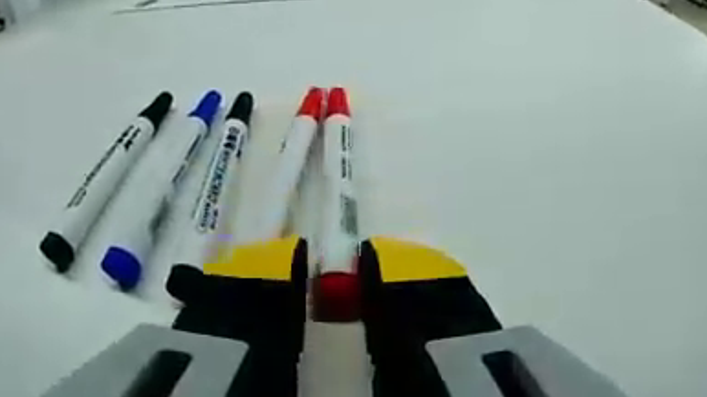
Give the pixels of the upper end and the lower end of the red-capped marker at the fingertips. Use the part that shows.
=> (336, 88) and (337, 321)
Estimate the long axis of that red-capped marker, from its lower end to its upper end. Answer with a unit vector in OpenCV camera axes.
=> x=-0.04, y=-0.67, z=0.74
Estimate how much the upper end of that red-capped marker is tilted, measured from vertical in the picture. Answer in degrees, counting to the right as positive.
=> 0
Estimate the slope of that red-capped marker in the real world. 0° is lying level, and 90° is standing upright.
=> 3 degrees
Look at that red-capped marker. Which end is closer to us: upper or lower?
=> The lower end
